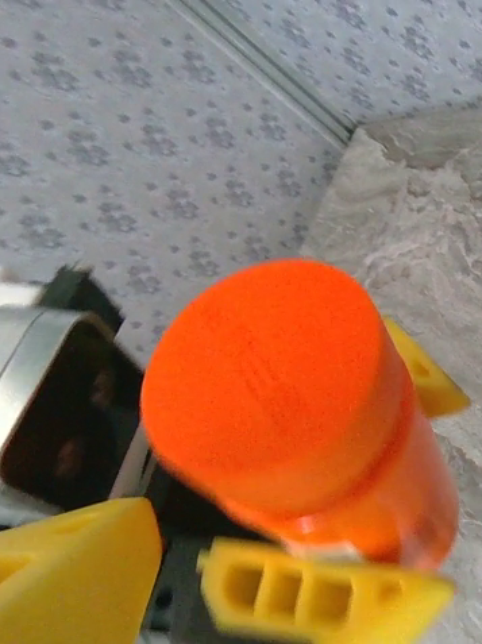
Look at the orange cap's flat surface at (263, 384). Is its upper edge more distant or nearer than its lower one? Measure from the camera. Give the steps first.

Normal (right, down, forward): x=-0.42, y=-0.54, z=-0.73
Result: more distant

